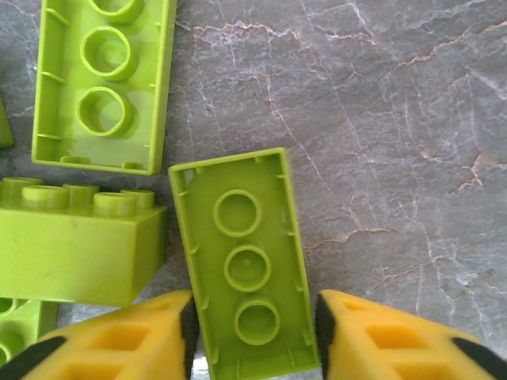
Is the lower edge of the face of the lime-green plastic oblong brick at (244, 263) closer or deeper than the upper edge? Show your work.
Normal (right, down, forward): x=0.03, y=0.11, z=-0.99
Result: deeper
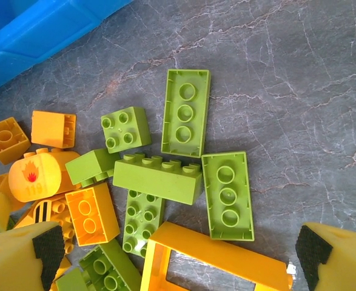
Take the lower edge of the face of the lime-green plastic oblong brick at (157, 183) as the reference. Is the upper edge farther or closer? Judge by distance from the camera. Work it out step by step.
Normal (right, down, forward): x=-0.33, y=0.08, z=-0.94
Result: closer
